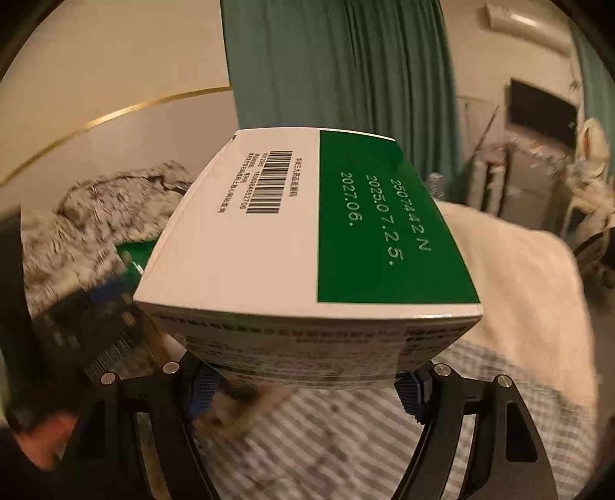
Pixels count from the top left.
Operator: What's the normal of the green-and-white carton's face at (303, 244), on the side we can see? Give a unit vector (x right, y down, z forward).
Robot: [0.00, -0.66, -0.76]
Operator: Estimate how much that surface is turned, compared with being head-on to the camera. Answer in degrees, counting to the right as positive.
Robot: -1
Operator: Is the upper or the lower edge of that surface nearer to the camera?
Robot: lower
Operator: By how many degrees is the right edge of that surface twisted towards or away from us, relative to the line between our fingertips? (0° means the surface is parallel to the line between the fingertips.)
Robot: 0 degrees
